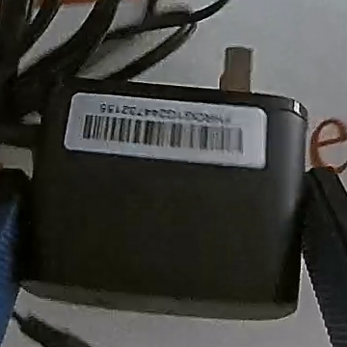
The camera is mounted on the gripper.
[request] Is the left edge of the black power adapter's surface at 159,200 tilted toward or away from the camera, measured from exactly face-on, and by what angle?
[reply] 1 degree away
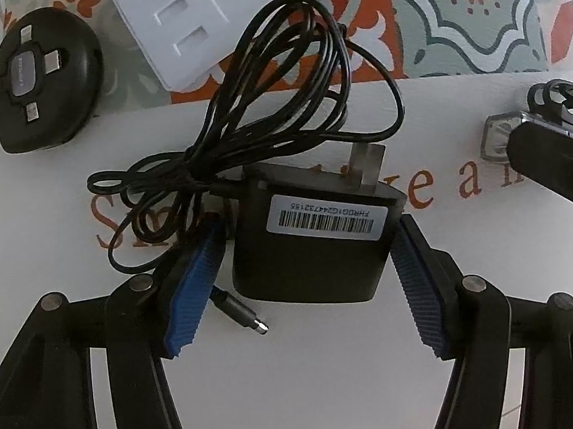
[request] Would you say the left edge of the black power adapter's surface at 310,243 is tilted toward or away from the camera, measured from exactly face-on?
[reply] toward
